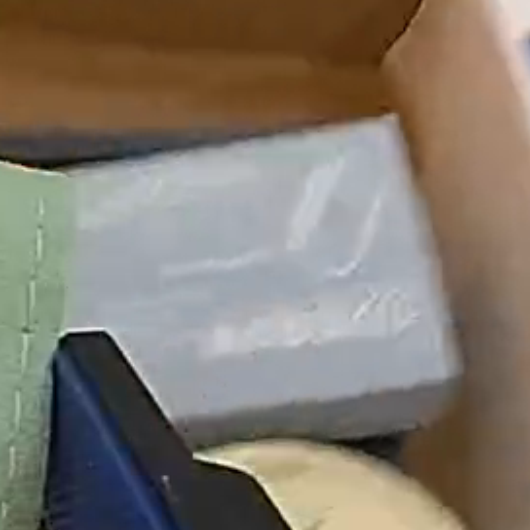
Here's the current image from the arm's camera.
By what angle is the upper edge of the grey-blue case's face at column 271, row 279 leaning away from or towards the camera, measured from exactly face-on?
Away by 29°
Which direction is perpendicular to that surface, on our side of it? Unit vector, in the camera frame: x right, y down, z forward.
[0.07, -0.50, -0.86]
